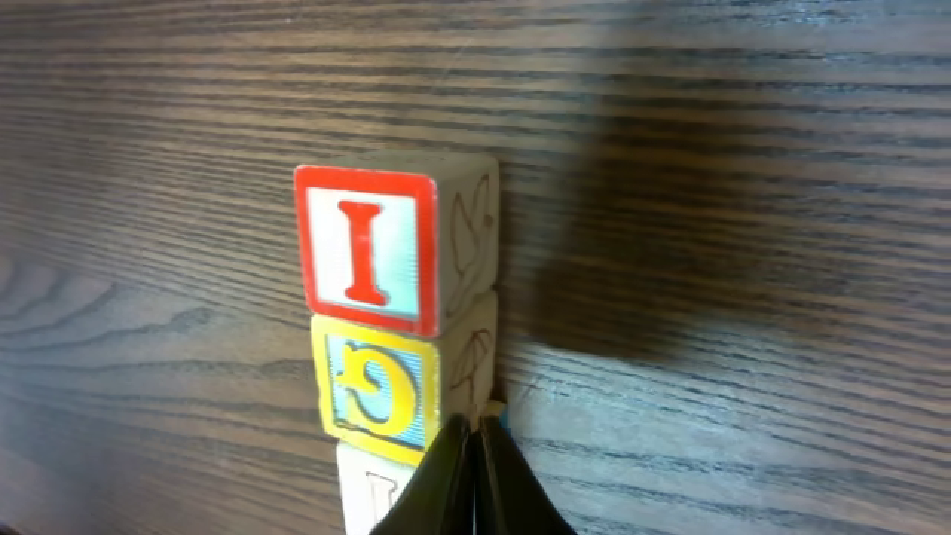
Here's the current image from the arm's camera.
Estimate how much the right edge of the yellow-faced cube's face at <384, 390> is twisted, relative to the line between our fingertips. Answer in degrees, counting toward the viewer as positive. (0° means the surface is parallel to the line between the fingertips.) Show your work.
Normal (right, down, forward): x=-0.37, y=0.29, z=-0.88
Line between the fingertips: x=1.00, y=0.01, z=0.00
Result: 22
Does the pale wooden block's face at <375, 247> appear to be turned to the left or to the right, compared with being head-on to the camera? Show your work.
Normal (right, down, forward): x=-0.38, y=0.29, z=-0.88
Result: left
